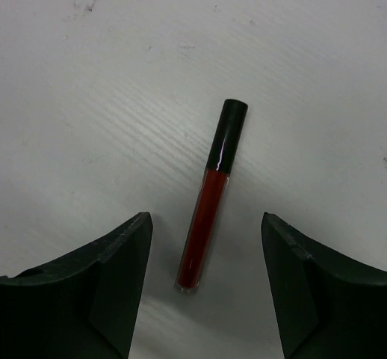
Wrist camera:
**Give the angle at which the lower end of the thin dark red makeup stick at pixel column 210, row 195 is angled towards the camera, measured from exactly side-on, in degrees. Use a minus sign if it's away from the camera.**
-4

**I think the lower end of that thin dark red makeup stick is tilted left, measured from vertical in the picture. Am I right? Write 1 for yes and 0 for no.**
1

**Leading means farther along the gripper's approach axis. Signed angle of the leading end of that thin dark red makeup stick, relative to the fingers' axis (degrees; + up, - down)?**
41

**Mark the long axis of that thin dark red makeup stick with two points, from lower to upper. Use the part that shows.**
column 183, row 293 and column 237, row 100

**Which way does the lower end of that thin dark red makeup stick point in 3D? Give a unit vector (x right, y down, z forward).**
(-0.26, 0.96, 0.02)

